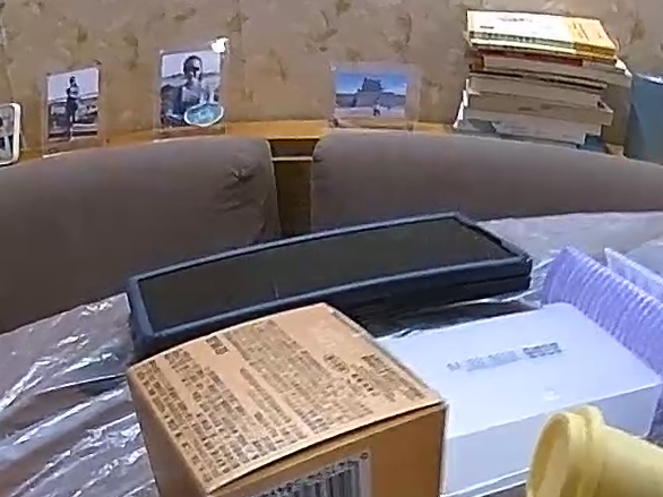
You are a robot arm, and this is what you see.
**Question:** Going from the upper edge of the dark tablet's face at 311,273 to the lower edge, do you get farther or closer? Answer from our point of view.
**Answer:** Closer.

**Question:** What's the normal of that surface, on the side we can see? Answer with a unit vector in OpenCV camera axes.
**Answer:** x=-0.06, y=-0.93, z=-0.36

